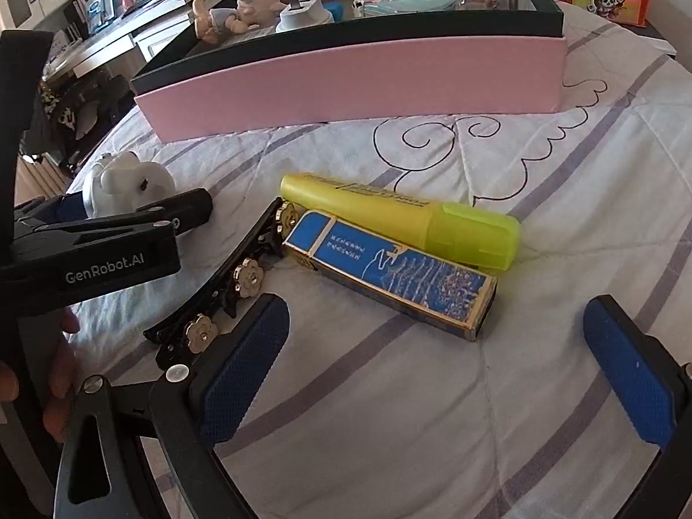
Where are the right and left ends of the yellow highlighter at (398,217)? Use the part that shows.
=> (517,251) and (281,181)
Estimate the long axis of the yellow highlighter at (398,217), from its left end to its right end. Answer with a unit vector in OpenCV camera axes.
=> [0.80, 0.31, -0.51]
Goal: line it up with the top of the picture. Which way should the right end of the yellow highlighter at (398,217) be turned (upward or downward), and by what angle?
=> Turn it 17° upward.
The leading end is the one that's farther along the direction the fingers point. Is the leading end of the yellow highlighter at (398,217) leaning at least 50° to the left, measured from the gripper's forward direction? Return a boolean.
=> True
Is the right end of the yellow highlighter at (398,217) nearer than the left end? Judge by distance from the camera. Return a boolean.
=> True
